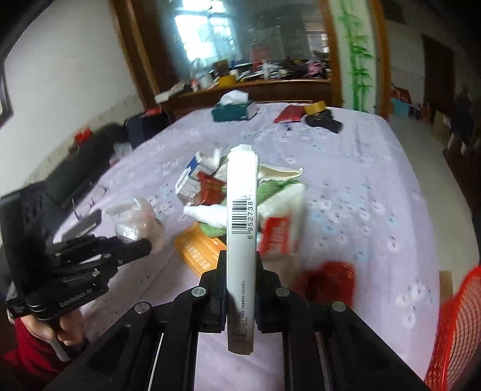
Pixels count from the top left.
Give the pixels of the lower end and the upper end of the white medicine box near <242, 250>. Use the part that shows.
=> <242, 355> and <241, 144>
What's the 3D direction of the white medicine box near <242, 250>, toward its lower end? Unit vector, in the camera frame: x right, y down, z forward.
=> (0.01, 1.00, -0.08)
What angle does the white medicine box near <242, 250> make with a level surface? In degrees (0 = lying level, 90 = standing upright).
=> 43 deg.
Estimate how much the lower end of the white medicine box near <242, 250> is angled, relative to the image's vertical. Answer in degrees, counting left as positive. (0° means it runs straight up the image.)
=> 0
